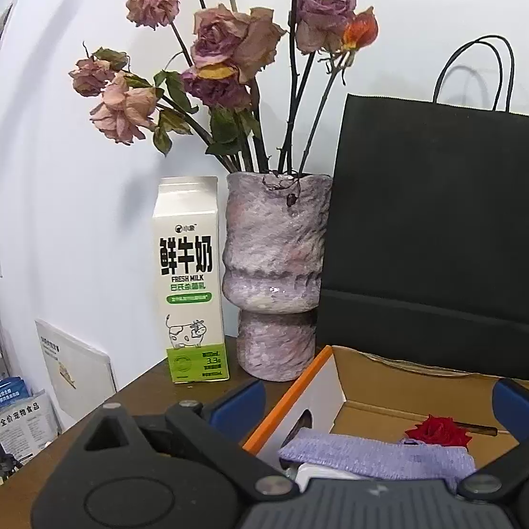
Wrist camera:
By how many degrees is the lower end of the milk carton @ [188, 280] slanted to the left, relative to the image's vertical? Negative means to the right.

-4

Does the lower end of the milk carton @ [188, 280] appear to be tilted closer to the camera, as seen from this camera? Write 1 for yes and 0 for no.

0

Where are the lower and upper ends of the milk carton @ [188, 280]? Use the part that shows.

[200, 382] and [187, 177]

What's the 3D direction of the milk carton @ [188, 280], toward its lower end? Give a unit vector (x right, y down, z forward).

[0.01, 0.98, 0.21]

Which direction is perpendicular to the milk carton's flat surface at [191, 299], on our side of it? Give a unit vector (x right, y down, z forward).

[0.12, 0.22, -0.97]

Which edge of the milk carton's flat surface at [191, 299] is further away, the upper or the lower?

lower

